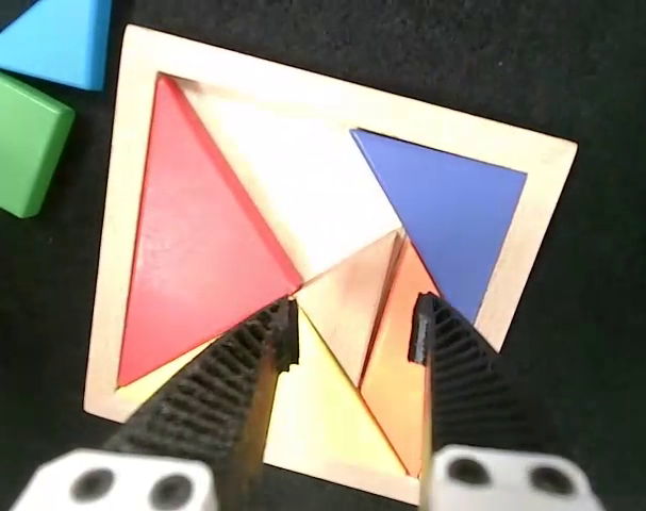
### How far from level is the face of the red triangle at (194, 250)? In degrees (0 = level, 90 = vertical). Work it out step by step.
Normal (right, down, forward): x=-0.13, y=0.26, z=-0.96
Up: x=-0.11, y=0.26, z=-0.96
Result: 1 degree

